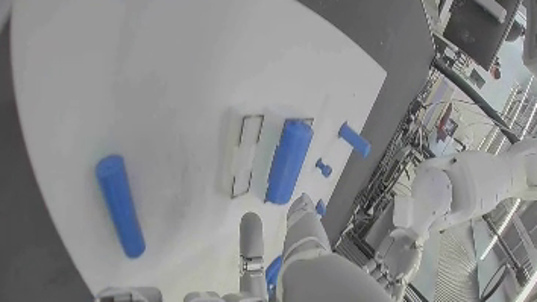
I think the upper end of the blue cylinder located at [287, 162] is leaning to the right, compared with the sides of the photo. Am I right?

Yep

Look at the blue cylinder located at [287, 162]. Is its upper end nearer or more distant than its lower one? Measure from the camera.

Nearer

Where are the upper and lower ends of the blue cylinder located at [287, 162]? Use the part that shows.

[301, 120] and [274, 203]

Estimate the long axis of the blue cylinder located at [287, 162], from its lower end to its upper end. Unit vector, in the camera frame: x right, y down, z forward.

[0.28, -0.85, -0.44]

